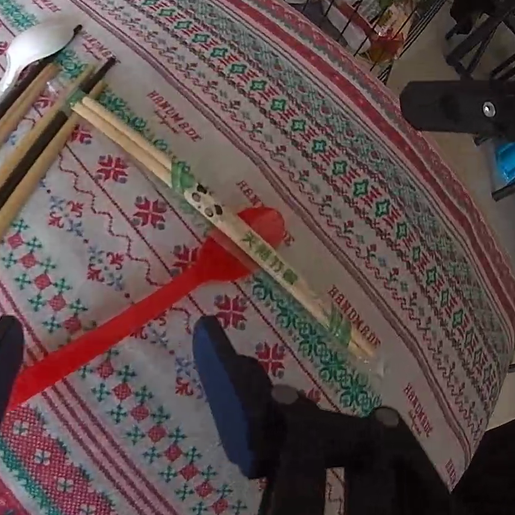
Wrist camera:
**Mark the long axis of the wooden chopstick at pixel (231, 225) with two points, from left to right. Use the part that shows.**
(79, 100) and (369, 362)

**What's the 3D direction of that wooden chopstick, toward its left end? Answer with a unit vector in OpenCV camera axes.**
[-0.74, -0.67, -0.10]

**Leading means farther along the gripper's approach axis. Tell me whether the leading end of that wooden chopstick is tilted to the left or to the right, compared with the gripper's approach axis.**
Left

